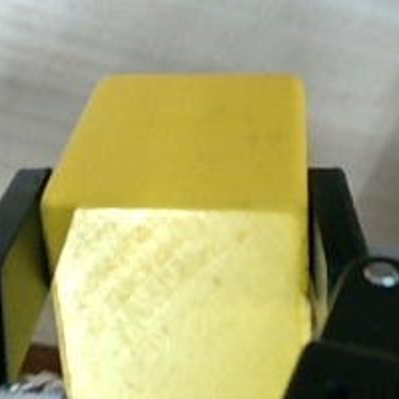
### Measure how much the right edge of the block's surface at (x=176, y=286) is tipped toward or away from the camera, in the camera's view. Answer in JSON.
{"direction": "toward", "degrees": 8}

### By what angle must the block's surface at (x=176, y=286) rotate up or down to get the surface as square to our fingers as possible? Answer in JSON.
{"turn": "up", "degrees": 7}

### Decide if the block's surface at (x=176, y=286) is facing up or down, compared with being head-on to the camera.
down

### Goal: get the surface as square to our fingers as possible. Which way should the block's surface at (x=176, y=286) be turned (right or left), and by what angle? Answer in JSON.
{"turn": "right", "degrees": 3}

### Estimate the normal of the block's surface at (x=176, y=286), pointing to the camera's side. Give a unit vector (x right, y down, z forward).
[-0.08, 0.55, -0.83]

